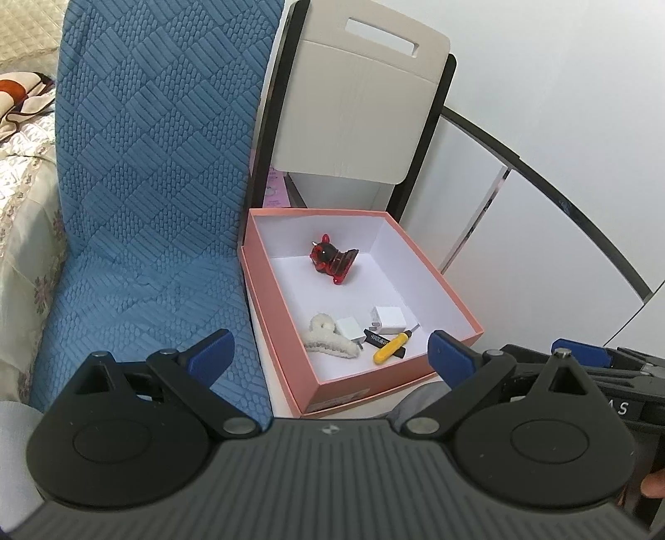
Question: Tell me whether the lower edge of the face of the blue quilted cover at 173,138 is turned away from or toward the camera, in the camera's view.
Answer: away

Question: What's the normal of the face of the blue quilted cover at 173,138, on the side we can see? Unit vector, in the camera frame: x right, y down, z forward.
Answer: (0.32, 0.61, -0.73)

